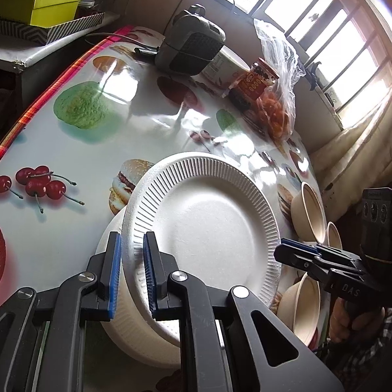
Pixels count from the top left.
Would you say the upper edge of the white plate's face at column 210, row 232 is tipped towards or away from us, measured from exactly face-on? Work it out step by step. Normal (right, down, forward): x=0.56, y=-0.34, z=-0.75
Result: away from us
